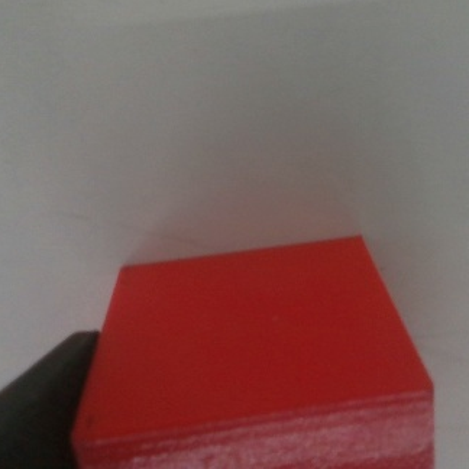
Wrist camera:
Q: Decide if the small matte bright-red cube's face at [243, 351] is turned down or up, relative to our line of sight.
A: Up
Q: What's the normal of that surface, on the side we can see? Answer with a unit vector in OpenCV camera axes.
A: (-0.12, -0.90, -0.43)
